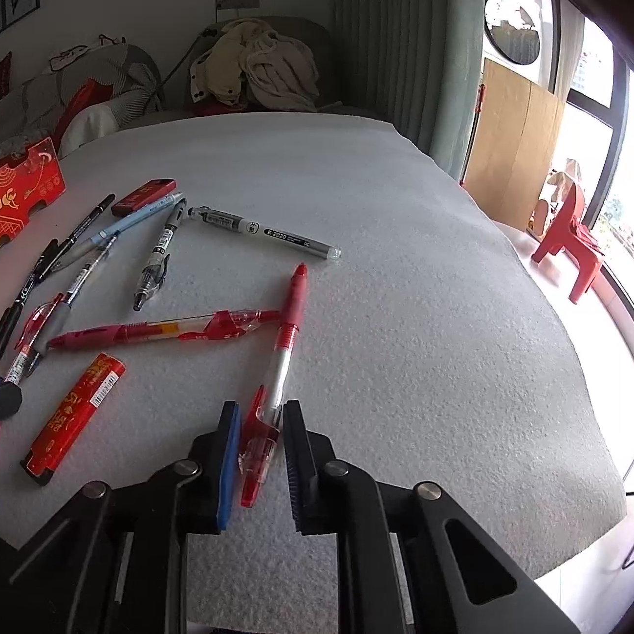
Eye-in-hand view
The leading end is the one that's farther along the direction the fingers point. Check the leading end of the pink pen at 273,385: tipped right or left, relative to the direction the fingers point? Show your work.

Ends: upper 304,264; lower 239,505
Axis, lower to upper (right, down, forward): x=0.12, y=-0.71, z=0.69
Fingers: x=-0.18, y=-0.20, z=0.96
Result: Right.

